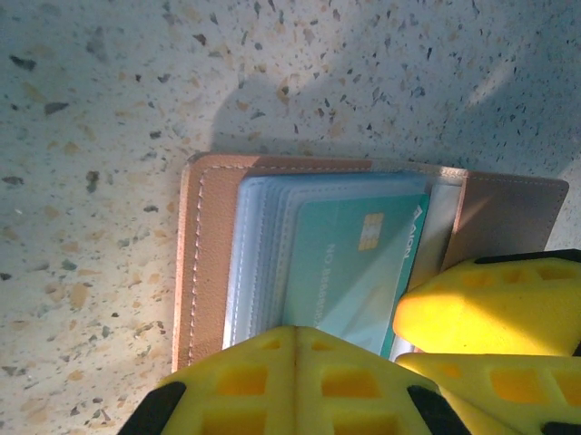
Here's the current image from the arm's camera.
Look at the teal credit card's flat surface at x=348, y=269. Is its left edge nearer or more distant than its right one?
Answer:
Nearer
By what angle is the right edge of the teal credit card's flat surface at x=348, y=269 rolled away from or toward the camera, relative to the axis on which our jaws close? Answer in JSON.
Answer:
{"direction": "away", "degrees": 38}
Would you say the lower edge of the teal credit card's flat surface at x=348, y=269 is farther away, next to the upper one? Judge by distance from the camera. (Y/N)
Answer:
Y
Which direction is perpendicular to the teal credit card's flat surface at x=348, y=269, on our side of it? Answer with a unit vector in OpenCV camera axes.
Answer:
[0.59, 0.31, -0.74]
